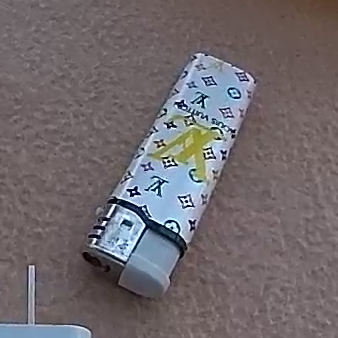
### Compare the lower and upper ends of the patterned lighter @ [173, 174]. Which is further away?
upper

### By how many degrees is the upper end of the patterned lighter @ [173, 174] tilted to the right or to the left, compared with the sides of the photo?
right by 25 deg

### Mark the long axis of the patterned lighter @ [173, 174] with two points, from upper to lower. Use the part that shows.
[224, 60] and [119, 287]

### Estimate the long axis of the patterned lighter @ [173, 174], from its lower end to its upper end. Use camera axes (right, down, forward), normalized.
x=0.34, y=-0.71, z=0.62

